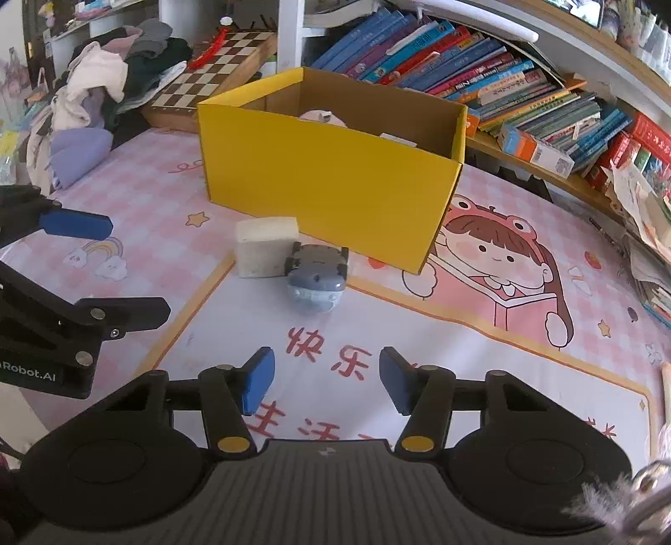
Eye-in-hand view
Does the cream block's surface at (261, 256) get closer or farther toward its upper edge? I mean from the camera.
closer
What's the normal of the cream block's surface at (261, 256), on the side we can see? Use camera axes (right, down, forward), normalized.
x=0.19, y=0.65, z=-0.74
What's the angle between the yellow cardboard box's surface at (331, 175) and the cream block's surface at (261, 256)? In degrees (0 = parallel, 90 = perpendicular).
33 degrees
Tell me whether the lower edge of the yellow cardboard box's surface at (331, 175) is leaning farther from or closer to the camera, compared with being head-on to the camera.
farther from the camera
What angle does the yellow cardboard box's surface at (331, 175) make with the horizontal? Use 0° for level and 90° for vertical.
89 degrees
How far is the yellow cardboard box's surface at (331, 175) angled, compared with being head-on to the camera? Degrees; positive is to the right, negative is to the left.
-25
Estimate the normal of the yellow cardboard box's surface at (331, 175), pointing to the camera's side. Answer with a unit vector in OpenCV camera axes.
x=-0.38, y=0.67, z=-0.64
